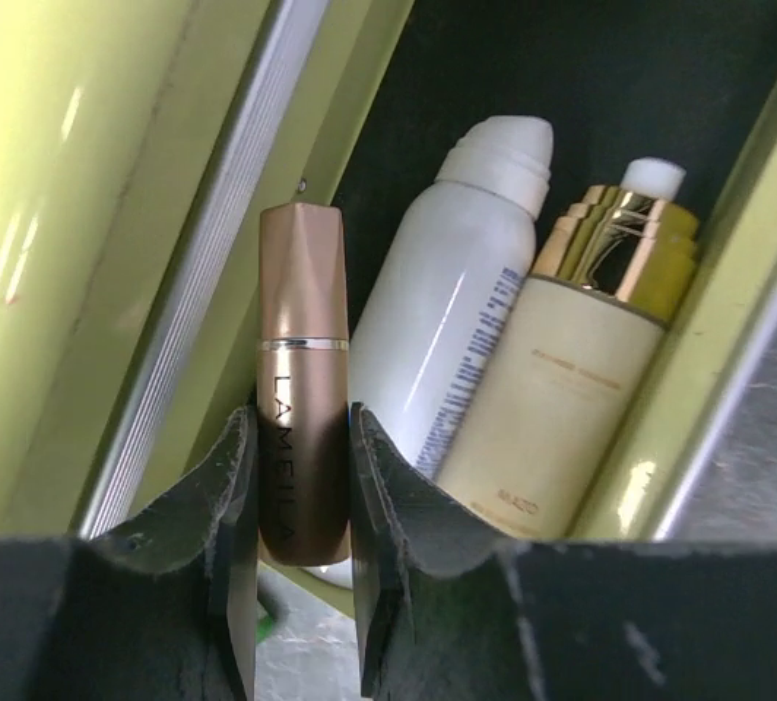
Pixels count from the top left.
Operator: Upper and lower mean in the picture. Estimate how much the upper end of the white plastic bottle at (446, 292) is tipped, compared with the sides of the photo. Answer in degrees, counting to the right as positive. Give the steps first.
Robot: Ends: upper (513, 111); lower (383, 459)
Result: 20
